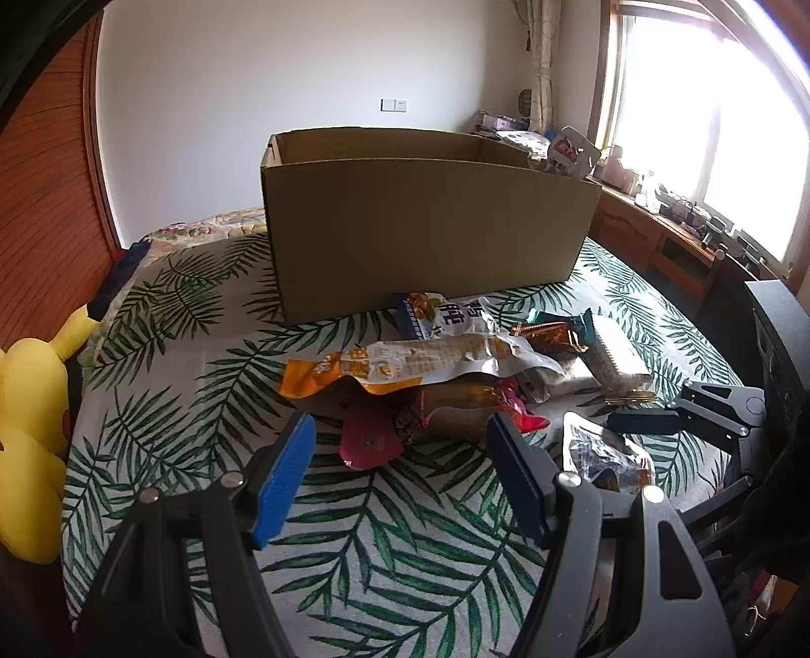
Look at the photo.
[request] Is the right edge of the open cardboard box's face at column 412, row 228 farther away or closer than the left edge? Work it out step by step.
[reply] Normal (right, down, forward): (0.36, 0.67, -0.65)
Result: Farther away
